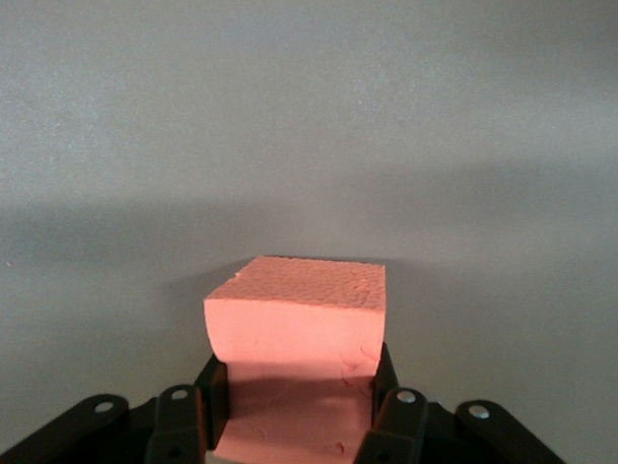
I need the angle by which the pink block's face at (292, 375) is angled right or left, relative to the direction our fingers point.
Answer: Left by 5°.
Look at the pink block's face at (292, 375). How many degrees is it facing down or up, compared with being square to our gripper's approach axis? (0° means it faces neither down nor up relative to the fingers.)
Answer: Down by 6°.
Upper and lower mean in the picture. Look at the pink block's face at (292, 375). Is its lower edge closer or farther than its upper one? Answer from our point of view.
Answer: Farther.
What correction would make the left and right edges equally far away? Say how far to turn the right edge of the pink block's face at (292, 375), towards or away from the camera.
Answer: Turn it away from the camera by 11°.
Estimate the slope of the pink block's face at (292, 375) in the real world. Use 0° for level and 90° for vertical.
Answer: 10°.
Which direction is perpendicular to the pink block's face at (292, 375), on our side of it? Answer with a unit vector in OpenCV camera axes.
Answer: [-0.14, 0.21, -0.97]
